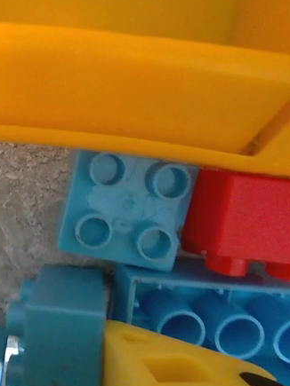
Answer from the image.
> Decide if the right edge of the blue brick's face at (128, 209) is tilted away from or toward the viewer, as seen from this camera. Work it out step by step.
Normal (right, down, forward): (0.20, 0.19, -0.96)
Result: Away.
